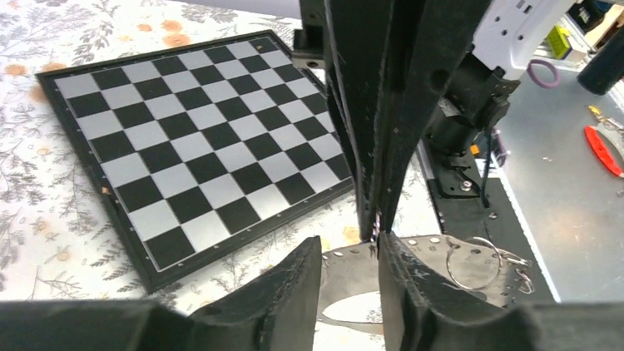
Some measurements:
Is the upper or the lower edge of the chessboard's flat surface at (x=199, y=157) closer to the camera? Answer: the lower edge
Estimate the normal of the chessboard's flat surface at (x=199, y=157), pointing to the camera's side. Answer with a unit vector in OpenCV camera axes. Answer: x=0.14, y=-0.61, z=-0.78
